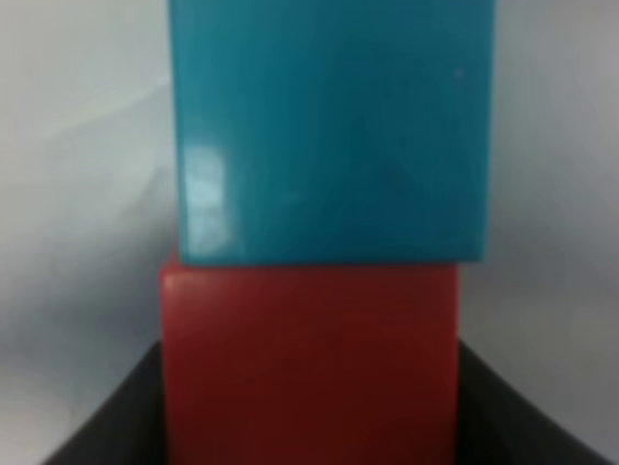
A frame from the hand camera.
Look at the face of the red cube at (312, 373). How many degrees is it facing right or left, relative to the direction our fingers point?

Right by 1 deg

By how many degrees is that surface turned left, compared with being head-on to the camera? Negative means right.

-5

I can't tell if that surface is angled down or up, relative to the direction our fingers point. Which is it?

Up

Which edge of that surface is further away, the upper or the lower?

Lower

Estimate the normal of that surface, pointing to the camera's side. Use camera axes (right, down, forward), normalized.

(0.08, 0.20, -0.98)

